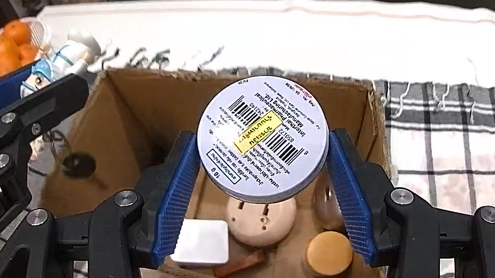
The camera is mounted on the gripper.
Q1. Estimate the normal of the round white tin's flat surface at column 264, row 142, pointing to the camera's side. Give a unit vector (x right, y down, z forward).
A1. x=-0.16, y=-0.33, z=-0.93

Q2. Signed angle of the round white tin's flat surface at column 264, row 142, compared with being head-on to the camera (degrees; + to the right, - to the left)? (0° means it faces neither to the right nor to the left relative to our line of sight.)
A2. -7

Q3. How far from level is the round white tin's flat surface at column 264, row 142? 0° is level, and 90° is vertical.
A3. 10°.

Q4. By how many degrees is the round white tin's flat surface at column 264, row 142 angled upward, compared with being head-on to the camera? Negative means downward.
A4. 19

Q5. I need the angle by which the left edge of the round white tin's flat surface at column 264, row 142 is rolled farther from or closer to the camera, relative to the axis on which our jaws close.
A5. 7° farther.

